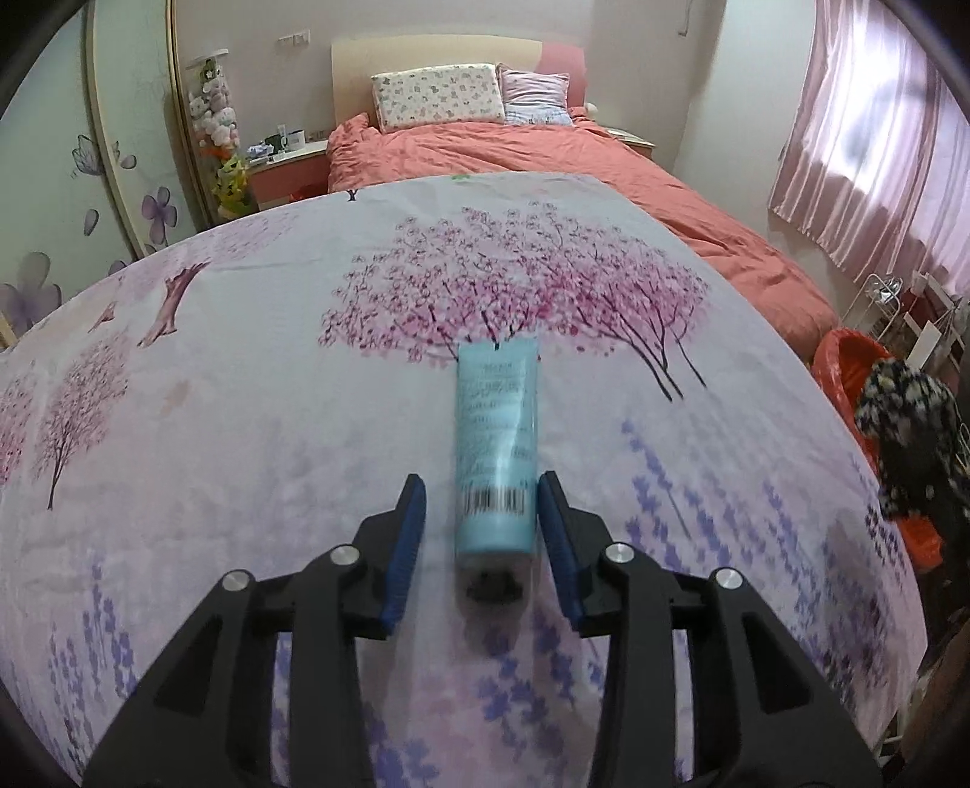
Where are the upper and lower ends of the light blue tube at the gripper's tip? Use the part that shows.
[501, 337] and [490, 572]
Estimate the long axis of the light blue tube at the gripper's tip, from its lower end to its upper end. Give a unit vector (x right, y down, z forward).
(0.05, -0.73, 0.68)
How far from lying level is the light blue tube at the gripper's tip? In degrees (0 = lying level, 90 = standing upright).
4 degrees
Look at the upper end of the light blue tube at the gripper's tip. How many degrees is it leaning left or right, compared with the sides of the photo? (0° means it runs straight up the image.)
right by 3 degrees
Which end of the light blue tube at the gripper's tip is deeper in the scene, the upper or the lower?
upper
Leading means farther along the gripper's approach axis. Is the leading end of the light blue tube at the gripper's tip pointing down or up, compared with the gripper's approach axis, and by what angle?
up by 32 degrees
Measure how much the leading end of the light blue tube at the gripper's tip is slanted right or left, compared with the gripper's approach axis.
right by 4 degrees
